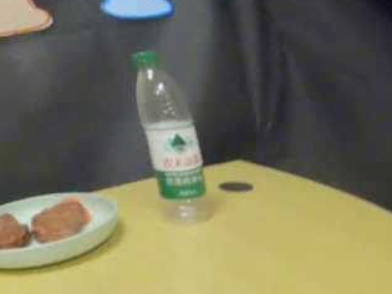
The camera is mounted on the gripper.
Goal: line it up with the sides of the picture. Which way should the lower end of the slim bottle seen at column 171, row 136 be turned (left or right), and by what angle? Turn it left by 15°.
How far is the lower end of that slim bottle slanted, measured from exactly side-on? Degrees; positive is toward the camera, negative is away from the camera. 0
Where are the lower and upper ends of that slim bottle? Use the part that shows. column 187, row 223 and column 142, row 52
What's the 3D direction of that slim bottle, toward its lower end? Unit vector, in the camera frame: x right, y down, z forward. x=0.14, y=0.99, z=0.03
